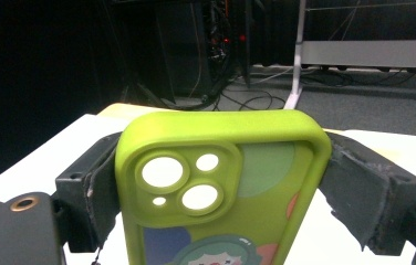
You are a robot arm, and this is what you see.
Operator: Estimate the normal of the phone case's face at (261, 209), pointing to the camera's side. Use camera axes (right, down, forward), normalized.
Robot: (0.19, 0.45, -0.87)
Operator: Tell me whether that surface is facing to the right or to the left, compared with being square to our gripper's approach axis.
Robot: right
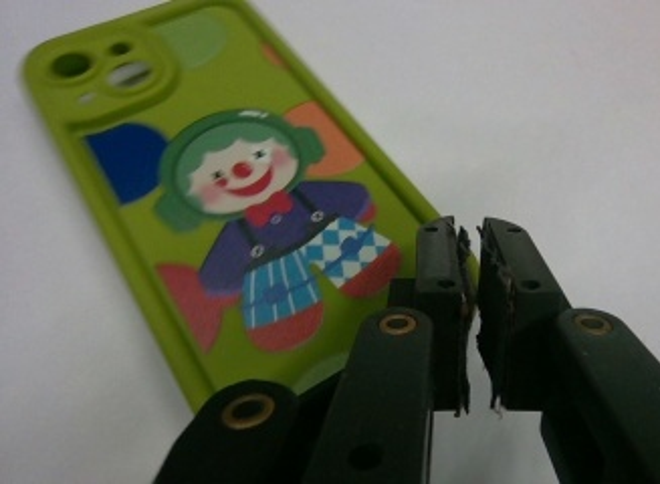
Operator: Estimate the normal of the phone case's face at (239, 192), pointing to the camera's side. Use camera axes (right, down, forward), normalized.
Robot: (-0.11, -0.45, -0.88)
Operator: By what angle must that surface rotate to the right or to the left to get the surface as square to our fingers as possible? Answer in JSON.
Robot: {"turn": "left", "degrees": 7}
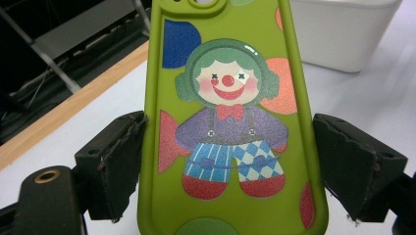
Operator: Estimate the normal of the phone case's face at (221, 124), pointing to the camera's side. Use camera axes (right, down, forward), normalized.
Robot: (0.02, -0.29, -0.96)
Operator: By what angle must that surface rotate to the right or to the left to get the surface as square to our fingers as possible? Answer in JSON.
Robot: {"turn": "left", "degrees": 2}
